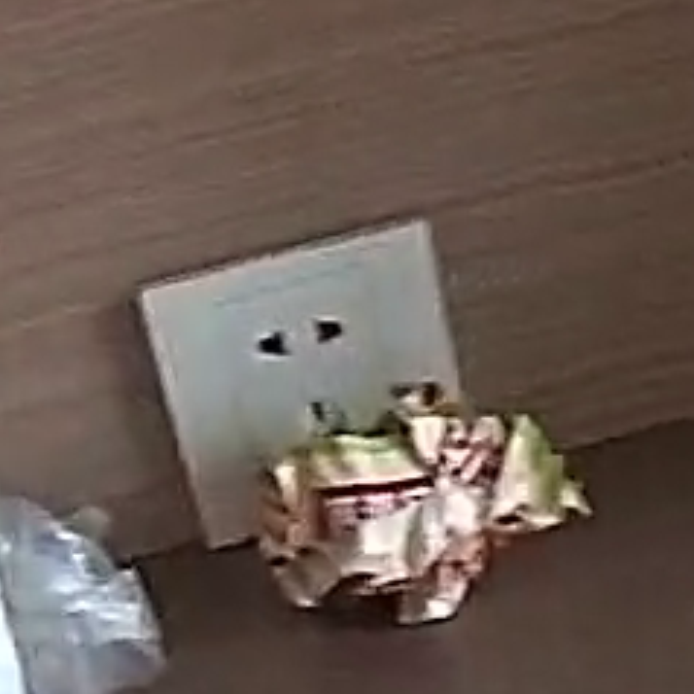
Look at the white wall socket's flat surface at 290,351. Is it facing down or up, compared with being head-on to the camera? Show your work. Normal (right, down, forward): x=0.09, y=0.34, z=-0.94
Result: down
